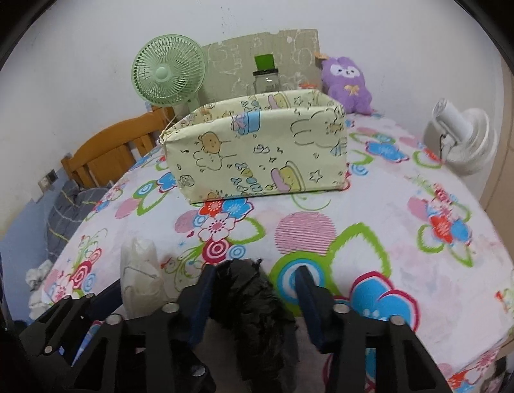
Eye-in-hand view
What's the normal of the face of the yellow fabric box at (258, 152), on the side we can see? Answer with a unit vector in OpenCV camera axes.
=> [-0.05, 0.61, -0.79]
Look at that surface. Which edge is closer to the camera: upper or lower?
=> upper
